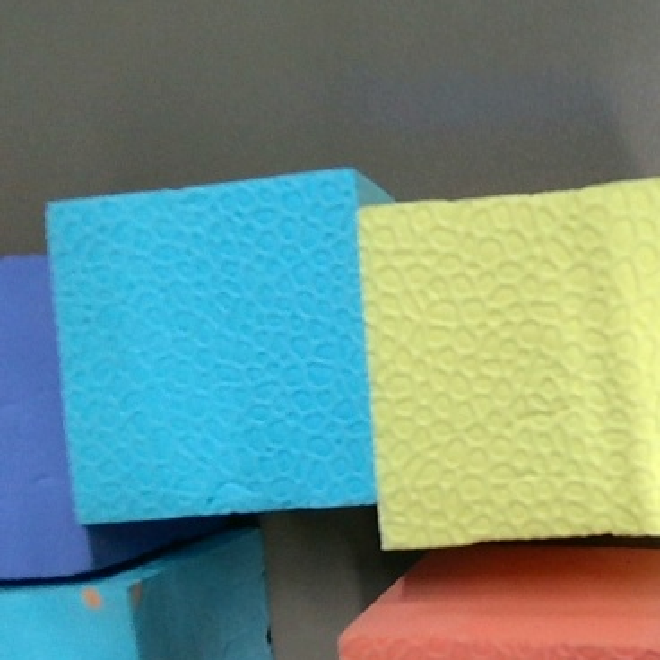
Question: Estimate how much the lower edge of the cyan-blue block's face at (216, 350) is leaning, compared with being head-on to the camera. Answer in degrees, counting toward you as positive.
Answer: 4

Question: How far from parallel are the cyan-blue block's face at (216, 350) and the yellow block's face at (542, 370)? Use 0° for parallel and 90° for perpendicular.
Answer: 2 degrees

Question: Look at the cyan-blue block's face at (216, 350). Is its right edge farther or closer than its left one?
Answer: closer

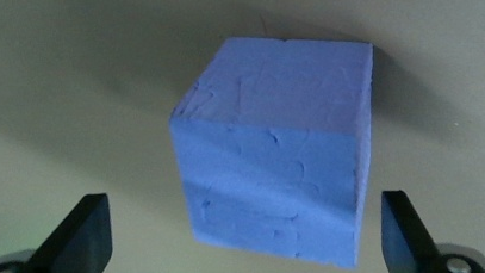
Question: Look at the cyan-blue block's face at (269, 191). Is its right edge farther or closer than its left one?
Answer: closer

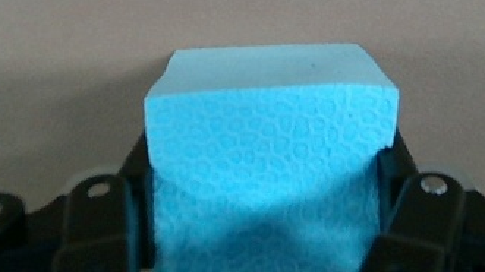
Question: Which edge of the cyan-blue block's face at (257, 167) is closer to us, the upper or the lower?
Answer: upper

